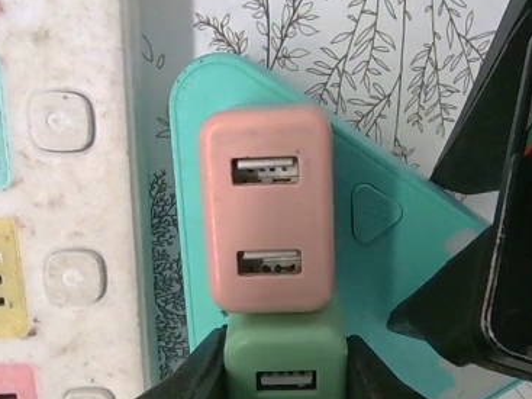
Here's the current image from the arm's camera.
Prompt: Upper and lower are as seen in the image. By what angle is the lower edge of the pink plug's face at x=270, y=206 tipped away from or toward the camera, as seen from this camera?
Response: Away from the camera by 7 degrees.

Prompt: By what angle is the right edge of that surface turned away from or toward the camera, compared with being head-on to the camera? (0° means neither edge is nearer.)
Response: Toward the camera by 6 degrees.

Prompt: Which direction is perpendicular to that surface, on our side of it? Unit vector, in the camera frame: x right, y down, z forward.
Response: [-0.11, 0.11, -0.99]

